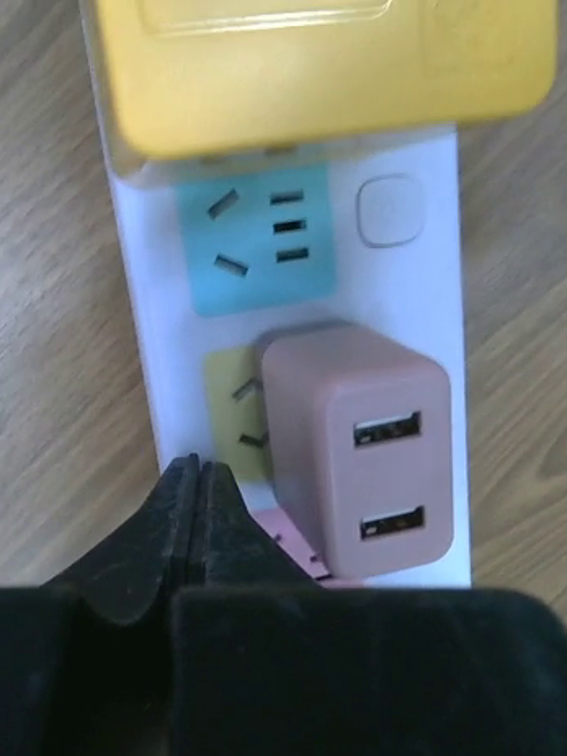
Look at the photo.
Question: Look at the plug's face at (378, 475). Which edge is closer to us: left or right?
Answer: left

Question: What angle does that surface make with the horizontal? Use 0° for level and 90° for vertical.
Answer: 2 deg

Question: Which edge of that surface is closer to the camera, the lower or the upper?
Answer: upper

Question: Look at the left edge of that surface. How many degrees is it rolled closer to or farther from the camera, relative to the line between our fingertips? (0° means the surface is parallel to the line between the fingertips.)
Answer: closer by 9 deg

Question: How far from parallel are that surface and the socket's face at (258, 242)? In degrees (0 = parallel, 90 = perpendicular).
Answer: 3 deg

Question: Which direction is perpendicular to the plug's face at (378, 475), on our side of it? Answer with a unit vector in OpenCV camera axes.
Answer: (0.24, 0.22, -0.94)

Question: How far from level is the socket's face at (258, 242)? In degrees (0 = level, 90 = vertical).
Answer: 3 deg

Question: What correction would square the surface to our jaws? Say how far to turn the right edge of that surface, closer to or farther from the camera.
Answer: turn it closer to the camera by 11 deg

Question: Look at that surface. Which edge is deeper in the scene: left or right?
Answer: right

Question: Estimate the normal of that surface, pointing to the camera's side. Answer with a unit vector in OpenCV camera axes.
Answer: (0.28, 0.26, -0.92)

